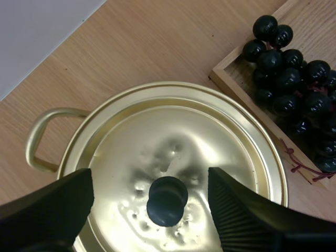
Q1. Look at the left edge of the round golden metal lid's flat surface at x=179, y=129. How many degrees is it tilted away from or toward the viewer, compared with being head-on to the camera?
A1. 1 deg away

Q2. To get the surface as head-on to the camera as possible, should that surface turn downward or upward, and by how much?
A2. turn it 4 deg down

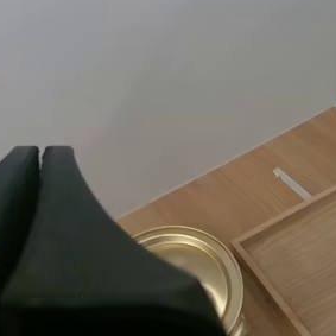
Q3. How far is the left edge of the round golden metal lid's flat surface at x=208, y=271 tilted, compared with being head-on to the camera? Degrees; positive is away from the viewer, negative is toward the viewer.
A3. 15

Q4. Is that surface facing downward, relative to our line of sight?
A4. no

